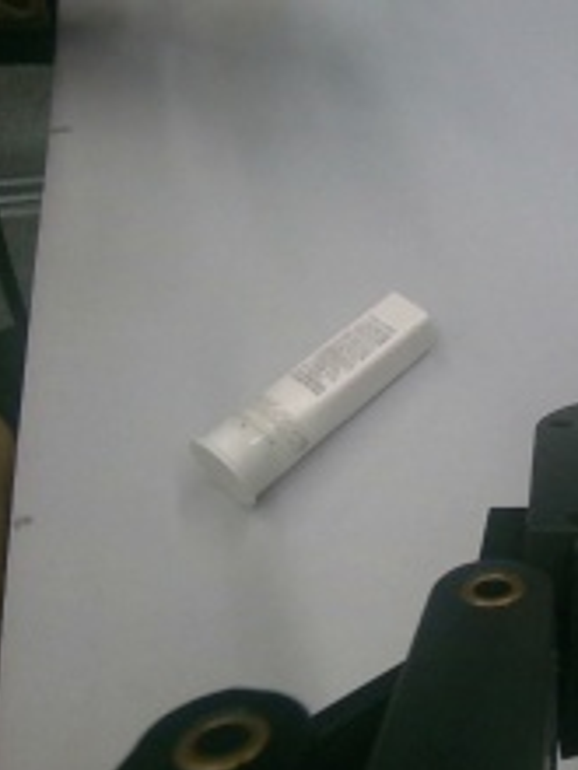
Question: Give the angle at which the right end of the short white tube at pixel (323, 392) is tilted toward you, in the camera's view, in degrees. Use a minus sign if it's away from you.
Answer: -24

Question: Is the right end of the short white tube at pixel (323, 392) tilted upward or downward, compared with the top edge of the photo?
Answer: up

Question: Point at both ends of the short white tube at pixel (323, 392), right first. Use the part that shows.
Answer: (422, 311) and (218, 480)

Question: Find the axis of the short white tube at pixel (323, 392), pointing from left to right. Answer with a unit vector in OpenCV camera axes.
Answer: (0.71, -0.60, 0.37)

